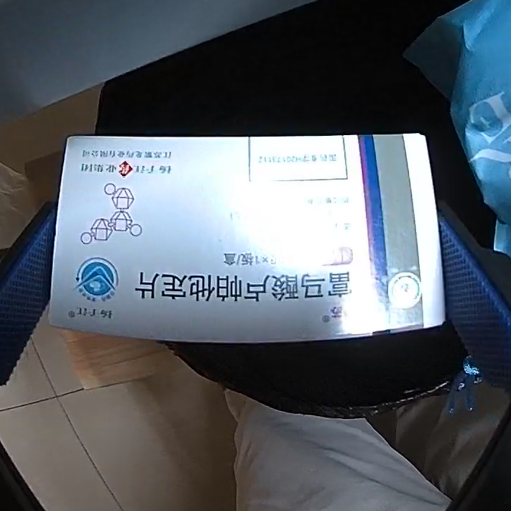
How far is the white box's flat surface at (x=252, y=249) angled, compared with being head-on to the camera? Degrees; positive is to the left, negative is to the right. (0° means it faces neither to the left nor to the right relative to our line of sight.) -1
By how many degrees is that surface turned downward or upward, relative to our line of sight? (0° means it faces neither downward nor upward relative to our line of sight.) Up by 8°.
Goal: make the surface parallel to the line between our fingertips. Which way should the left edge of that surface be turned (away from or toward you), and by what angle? Turn it toward me by 1°.
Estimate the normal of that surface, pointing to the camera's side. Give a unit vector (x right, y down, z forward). [0.02, -0.12, -0.99]
